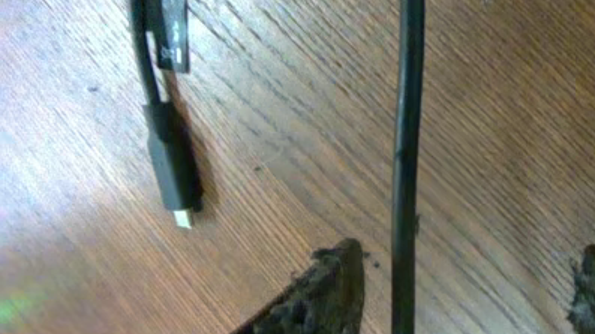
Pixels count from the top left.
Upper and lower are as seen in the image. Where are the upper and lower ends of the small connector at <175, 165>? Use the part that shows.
<160, 103> and <190, 227>
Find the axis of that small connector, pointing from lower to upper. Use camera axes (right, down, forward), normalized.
[-0.22, -0.96, -0.19]
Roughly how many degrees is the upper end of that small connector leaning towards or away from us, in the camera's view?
Towards us by 8 degrees.
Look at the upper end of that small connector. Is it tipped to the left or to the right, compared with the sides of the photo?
To the left.
